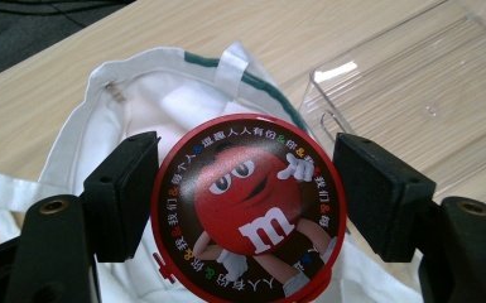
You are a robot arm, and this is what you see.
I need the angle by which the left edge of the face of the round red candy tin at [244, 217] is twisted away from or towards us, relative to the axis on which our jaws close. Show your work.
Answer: Normal (right, down, forward): (0.02, -0.28, -0.96)
Line between the fingertips: (1.00, 0.00, 0.05)
Result: 2° away.
